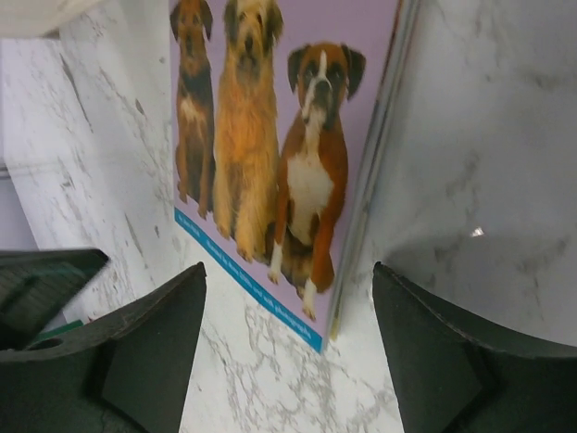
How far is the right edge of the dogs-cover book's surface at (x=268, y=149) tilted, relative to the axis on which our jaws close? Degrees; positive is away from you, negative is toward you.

-49

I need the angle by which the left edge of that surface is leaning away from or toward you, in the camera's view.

Away from me by 53°.

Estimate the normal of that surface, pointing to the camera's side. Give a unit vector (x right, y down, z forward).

x=-0.76, y=0.19, z=-0.62

